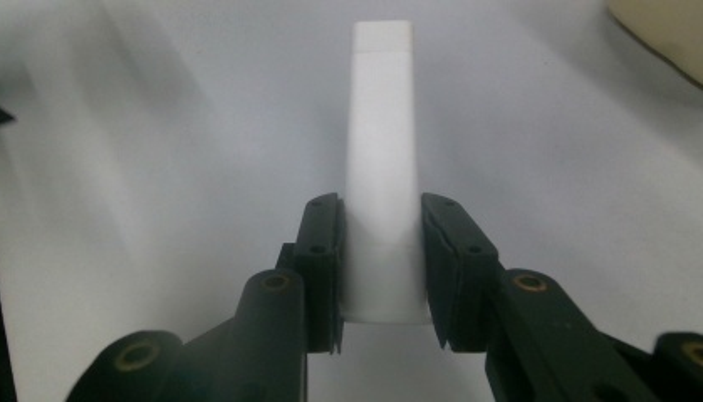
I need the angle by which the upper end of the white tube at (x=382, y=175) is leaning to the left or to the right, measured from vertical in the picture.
left by 1°
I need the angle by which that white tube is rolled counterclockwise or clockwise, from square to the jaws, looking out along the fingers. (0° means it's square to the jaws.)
0°
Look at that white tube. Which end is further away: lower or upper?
upper
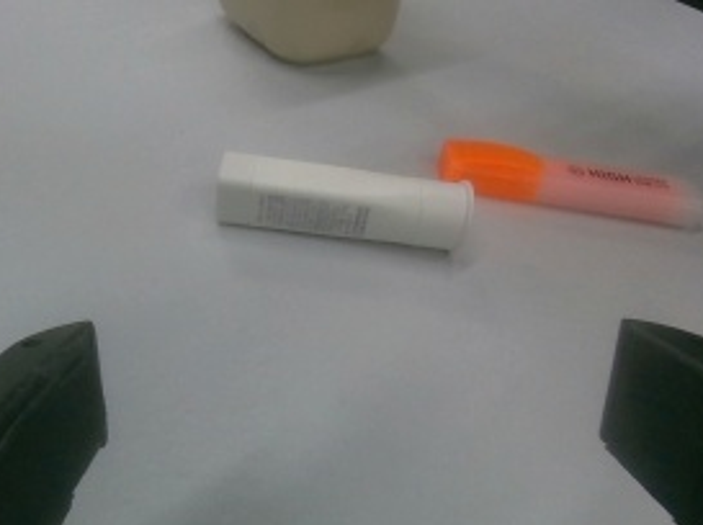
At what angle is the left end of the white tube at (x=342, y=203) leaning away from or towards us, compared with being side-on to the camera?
towards by 6°
